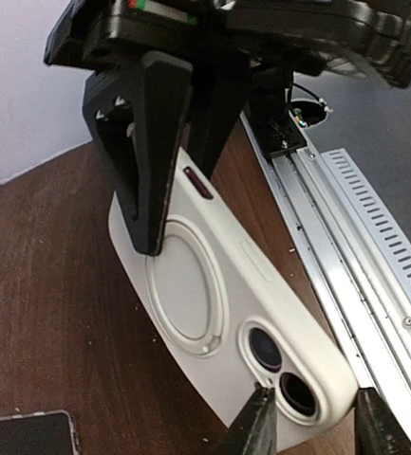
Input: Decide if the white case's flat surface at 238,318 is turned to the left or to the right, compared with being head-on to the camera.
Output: To the left.
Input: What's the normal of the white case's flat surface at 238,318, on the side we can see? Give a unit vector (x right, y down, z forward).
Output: [-0.80, 0.07, -0.60]
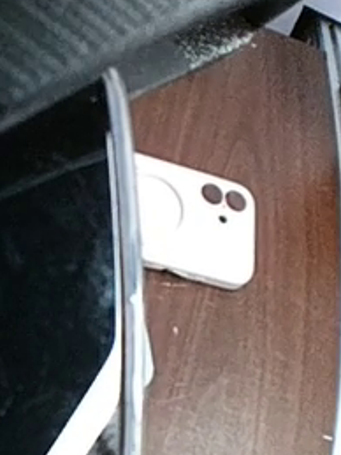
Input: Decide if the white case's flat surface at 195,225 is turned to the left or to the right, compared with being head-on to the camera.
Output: To the right.
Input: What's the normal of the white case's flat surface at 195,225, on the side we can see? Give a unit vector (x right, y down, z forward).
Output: [0.34, -0.43, -0.84]
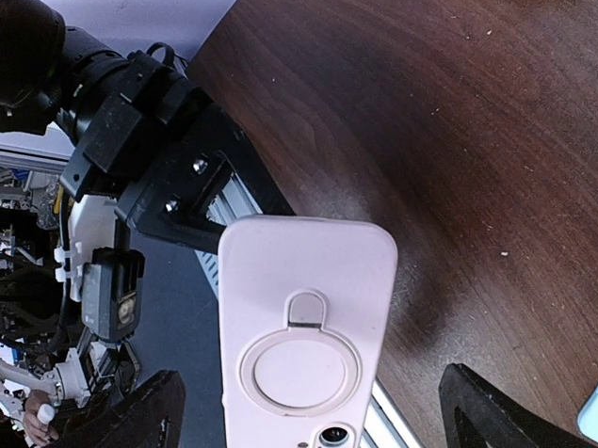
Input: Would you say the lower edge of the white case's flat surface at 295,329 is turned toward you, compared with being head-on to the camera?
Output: No.
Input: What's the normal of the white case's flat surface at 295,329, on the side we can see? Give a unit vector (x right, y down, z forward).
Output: [0.02, 0.19, -0.98]
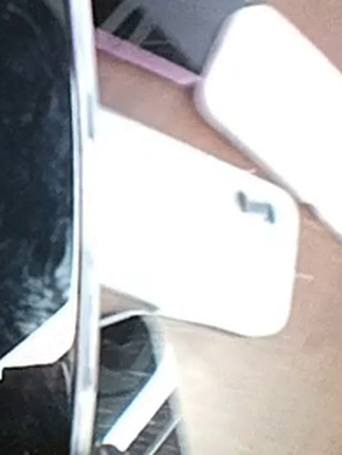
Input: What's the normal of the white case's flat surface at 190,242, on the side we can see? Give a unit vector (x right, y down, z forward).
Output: [0.50, -0.25, -0.83]
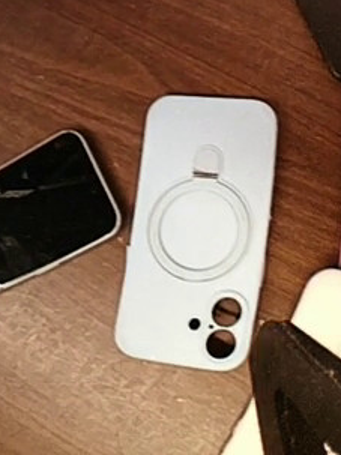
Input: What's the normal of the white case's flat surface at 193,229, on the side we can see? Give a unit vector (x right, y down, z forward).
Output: [-0.16, -0.04, -0.99]
